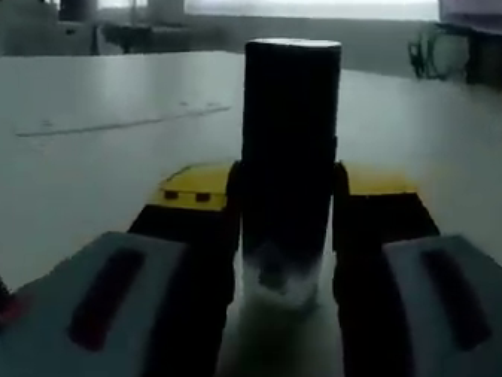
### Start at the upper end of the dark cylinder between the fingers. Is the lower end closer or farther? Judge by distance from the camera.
Farther.

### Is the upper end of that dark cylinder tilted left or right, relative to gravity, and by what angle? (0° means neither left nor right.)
1° right.

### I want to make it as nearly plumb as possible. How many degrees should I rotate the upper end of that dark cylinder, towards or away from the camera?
Turn it 1° towards the camera.

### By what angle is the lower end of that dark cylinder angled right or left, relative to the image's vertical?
5° left.

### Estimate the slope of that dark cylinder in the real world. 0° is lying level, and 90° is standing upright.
88°.

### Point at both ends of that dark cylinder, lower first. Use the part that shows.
x=277, y=283 and x=299, y=40

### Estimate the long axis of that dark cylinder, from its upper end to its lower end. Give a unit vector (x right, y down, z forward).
[-0.04, 0.87, 0.49]

